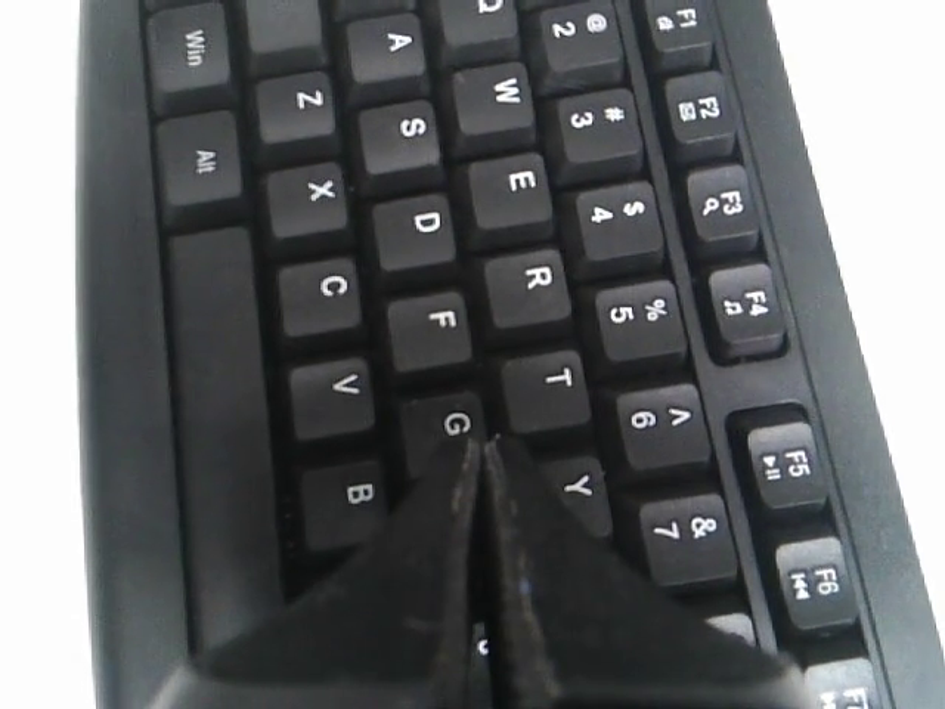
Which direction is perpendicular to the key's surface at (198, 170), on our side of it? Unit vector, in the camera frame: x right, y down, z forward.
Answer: x=-0.13, y=-0.14, z=-0.98
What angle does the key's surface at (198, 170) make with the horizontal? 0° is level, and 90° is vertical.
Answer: 5 degrees.
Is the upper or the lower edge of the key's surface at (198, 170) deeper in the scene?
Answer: The upper edge.
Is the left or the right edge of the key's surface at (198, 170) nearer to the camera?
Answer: The right edge.
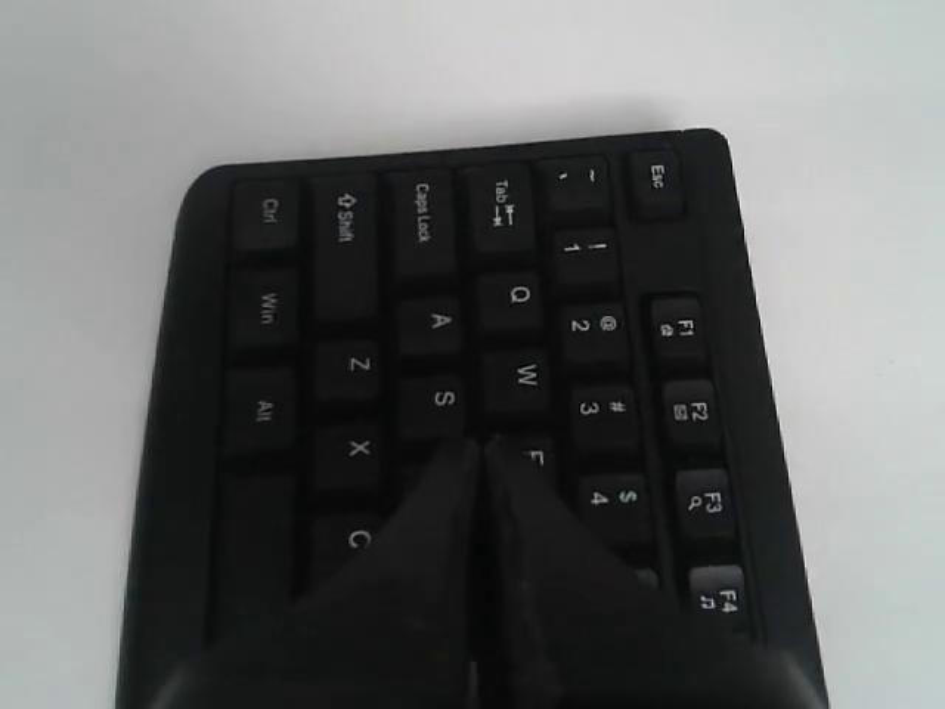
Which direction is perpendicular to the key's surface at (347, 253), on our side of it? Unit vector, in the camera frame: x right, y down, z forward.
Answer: x=-0.04, y=-0.27, z=-0.96
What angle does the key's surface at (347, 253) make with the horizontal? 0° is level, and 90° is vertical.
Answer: 3 degrees.
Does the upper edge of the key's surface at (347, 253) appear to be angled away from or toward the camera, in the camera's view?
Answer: Away from the camera.
